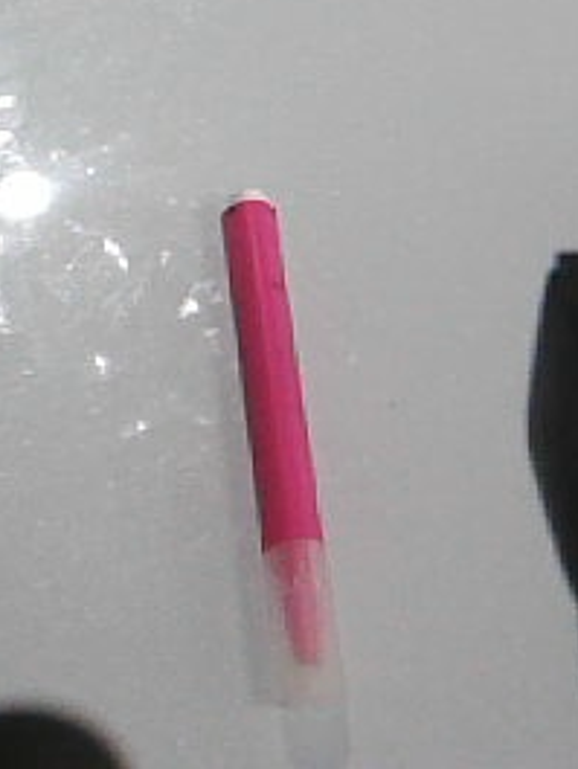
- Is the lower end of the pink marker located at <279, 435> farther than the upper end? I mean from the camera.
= No
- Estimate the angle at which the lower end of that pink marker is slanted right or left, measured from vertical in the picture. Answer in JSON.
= {"direction": "right", "degrees": 8}
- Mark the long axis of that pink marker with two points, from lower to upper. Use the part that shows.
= <315, 703> and <246, 195>
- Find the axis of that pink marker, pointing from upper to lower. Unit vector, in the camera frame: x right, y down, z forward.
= [0.14, 0.93, -0.33]
